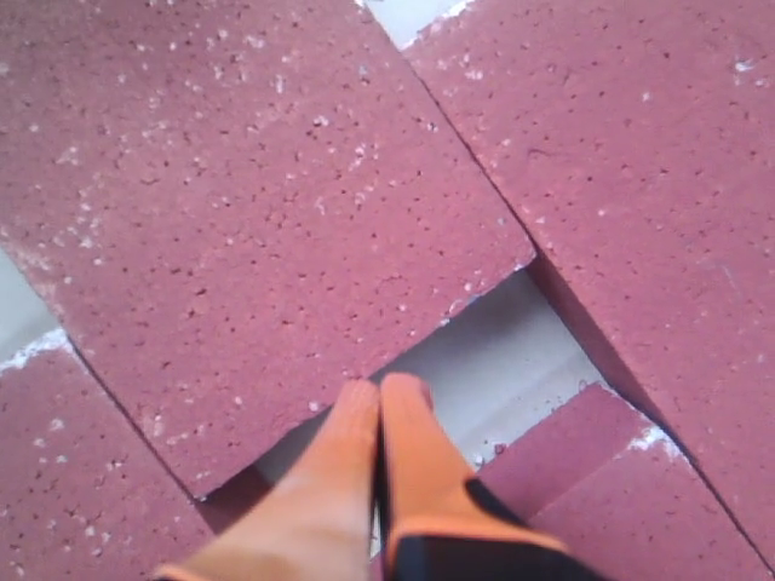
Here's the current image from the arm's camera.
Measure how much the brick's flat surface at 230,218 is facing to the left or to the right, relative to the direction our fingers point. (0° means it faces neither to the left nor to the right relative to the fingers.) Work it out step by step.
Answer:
Normal (right, down, forward): (0.00, 0.10, -1.00)
Fingers: (-0.01, -0.39, 0.92)
Result: Left by 1°
